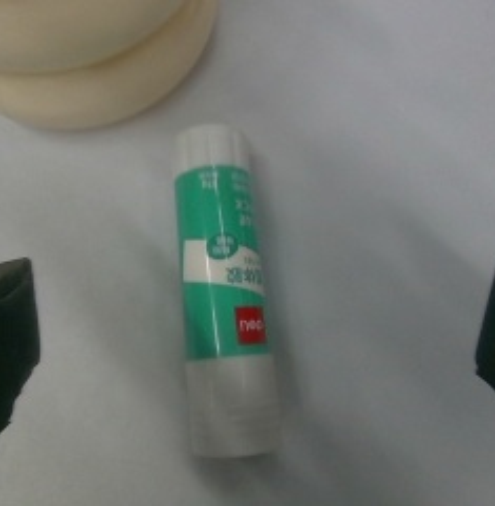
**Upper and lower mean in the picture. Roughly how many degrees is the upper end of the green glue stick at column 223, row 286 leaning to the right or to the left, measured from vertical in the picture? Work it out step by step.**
Ends: upper column 211, row 124; lower column 236, row 457
Result: 4 deg left.

